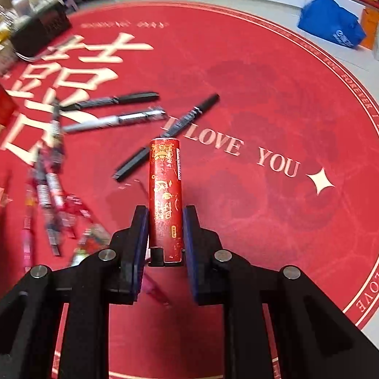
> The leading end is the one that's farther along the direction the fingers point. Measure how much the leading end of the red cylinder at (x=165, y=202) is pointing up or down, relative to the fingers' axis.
39° up
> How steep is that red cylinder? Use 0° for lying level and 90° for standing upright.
3°
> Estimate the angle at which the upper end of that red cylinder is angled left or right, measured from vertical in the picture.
1° left
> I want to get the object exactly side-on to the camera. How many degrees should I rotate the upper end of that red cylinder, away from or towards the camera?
Turn it 27° towards the camera
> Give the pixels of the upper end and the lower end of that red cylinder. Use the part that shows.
(x=163, y=138) and (x=166, y=266)
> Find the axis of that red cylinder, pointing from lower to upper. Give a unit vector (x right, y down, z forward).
(-0.08, -0.89, 0.46)
